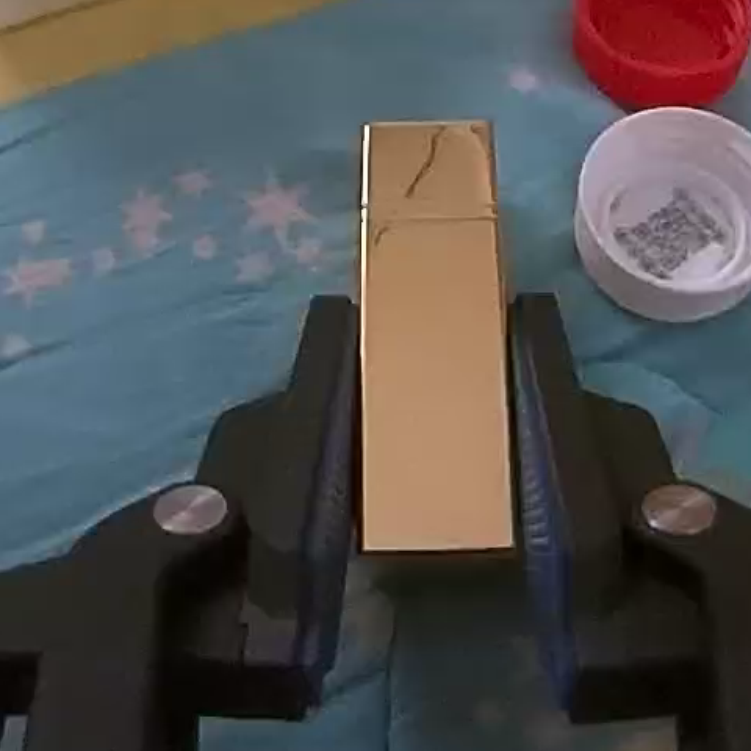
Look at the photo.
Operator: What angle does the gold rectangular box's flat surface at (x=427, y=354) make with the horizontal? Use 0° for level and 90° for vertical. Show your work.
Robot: Normal (right, down, forward): (-0.06, -0.37, -0.93)
Up: (-0.04, -0.36, -0.93)
Result: 1 deg
